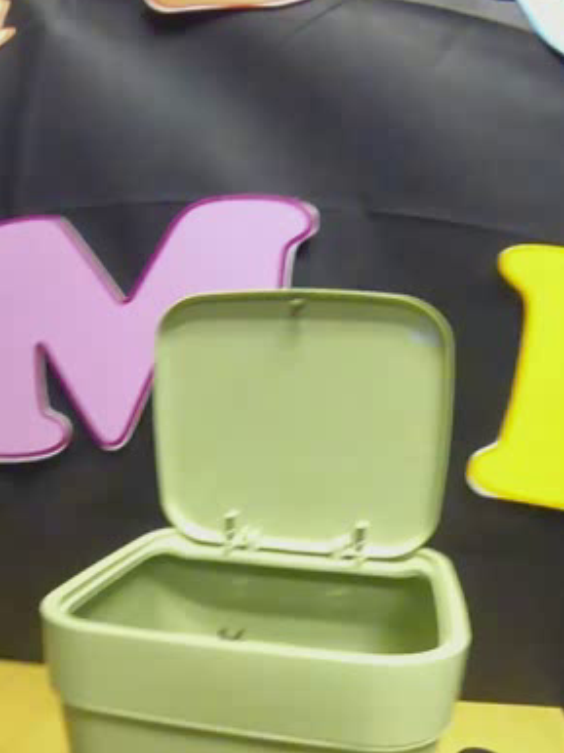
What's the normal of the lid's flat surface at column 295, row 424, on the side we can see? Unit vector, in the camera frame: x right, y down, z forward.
x=-0.22, y=0.02, z=-0.98
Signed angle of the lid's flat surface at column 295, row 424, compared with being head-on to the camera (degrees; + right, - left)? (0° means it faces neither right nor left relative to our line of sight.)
-12
